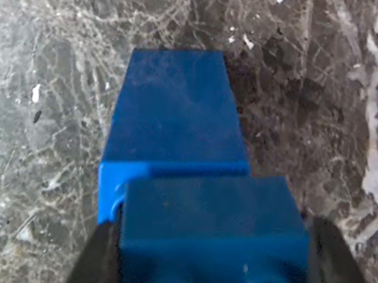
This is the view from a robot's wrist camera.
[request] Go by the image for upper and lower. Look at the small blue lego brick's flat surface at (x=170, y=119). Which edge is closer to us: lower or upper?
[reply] The lower edge
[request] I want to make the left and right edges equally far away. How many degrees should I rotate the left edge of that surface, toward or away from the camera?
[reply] Turn it away from the camera by 2°
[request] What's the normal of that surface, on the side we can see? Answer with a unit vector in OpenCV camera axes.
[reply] x=0.02, y=-0.90, z=-0.44
